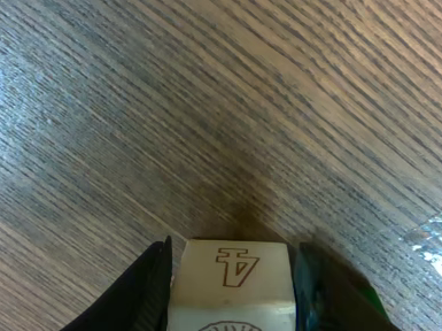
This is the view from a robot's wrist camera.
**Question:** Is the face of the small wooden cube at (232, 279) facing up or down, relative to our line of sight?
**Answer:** Up.

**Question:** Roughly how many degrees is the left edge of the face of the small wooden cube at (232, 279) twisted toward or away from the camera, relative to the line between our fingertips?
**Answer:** Away from the camera by 1°.

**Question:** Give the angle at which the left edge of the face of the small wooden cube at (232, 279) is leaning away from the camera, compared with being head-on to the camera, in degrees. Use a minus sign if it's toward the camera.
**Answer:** 1

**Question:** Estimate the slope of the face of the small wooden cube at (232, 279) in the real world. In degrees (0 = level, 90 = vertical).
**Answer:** 90°.

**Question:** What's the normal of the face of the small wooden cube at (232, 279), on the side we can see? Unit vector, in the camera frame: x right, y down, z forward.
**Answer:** (-0.01, -0.95, -0.30)

